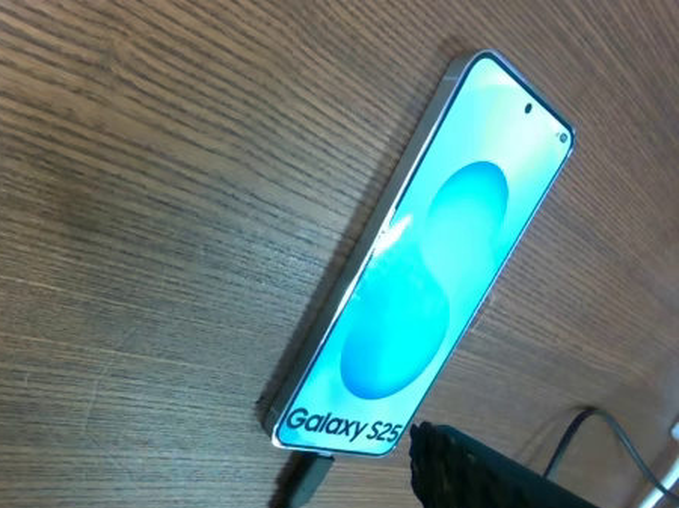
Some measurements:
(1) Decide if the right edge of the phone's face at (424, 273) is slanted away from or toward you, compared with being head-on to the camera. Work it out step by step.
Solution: Normal (right, down, forward): [0.61, 0.33, -0.72]
Result: Away
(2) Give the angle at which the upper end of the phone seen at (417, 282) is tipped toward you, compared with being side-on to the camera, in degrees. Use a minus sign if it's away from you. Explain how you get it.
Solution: Ends: upper (544, 66); lower (307, 467)
Axis, lower to upper (right, down, forward): [0.47, -0.88, -0.01]
Result: 0
